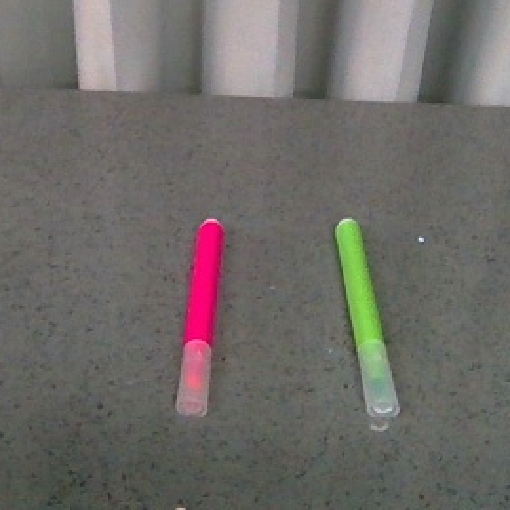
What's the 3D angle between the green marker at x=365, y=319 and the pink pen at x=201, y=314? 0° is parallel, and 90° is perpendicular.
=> 3 degrees
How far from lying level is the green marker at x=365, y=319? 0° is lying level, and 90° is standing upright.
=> 1 degree
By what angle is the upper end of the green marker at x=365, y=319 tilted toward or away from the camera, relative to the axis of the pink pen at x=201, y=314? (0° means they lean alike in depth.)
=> toward by 1 degree
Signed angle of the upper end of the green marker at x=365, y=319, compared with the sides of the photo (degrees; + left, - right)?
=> 11
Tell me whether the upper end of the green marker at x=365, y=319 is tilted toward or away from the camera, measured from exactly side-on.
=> away
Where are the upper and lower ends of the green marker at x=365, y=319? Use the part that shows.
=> x=345, y=219 and x=386, y=428
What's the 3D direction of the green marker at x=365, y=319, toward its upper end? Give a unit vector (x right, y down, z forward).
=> [-0.02, -0.70, 0.71]
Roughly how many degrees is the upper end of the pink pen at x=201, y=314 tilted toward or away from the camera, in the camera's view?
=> away by 42 degrees
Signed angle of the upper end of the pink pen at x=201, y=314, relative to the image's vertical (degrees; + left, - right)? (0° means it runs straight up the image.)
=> -6
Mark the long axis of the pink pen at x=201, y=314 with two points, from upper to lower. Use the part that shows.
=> x=212, y=219 and x=190, y=416
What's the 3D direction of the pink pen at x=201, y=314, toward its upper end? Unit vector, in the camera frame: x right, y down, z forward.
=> [0.03, -0.70, 0.71]
